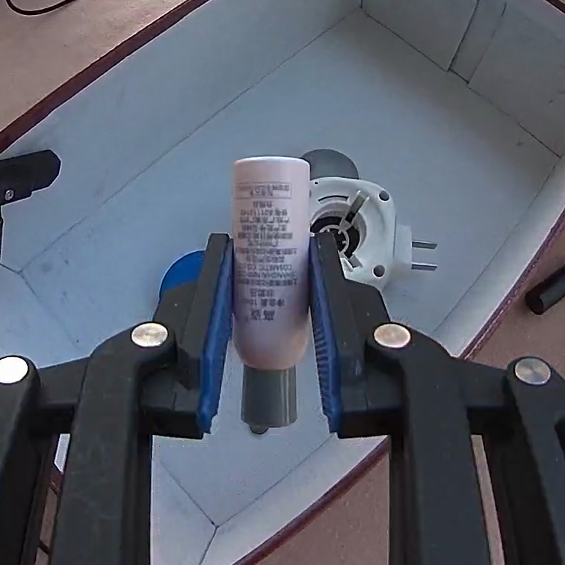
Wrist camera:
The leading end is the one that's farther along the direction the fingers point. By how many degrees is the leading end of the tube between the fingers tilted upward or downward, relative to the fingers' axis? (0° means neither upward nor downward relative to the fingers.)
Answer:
upward by 66°
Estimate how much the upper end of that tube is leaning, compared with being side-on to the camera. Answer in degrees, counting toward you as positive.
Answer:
13
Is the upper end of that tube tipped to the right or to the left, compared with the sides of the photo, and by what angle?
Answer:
0°
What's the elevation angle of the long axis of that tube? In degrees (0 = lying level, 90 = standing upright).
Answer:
22°
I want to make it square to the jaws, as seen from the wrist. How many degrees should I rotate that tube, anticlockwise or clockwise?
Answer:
0°
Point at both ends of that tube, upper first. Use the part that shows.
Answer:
<272, 157> and <271, 432>
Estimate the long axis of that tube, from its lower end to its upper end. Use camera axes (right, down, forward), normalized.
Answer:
x=0.00, y=-0.99, z=-0.17
